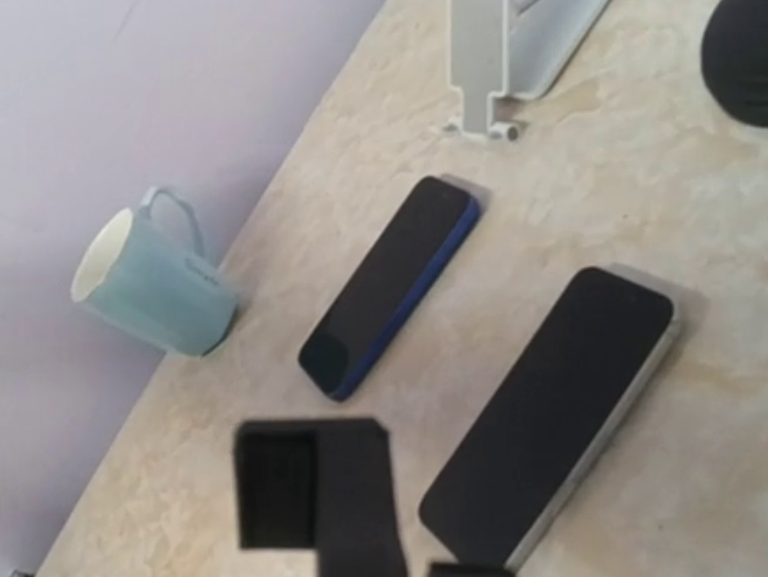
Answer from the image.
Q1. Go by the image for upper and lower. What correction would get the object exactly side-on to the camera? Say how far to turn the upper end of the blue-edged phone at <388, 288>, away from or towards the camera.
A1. 0 deg

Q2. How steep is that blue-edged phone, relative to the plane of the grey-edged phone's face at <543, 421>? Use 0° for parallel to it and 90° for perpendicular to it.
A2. 0 deg

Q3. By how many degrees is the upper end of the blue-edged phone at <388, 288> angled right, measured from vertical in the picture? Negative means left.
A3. 35

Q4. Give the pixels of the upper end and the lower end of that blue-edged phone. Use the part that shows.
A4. <459, 186> and <316, 388>

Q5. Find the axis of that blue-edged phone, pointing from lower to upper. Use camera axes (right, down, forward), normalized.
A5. x=0.58, y=-0.82, z=-0.01

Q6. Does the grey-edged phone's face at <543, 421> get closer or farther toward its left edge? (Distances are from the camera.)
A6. farther

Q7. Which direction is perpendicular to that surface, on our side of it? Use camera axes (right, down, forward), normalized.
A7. x=-0.70, y=-0.49, z=-0.52

